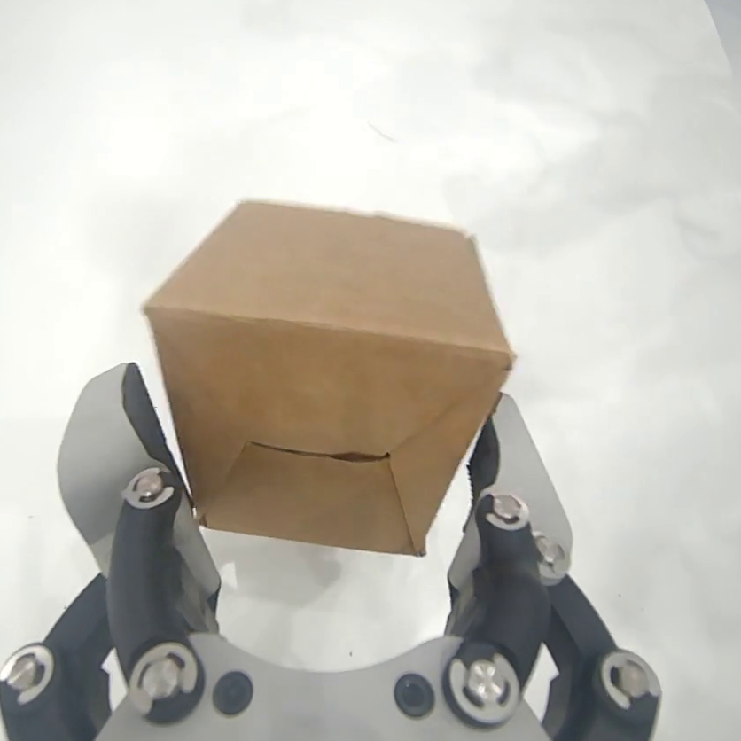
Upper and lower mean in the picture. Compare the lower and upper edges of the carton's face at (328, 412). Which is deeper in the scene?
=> lower
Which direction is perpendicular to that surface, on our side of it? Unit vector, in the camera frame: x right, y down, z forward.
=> x=0.01, y=0.60, z=-0.80
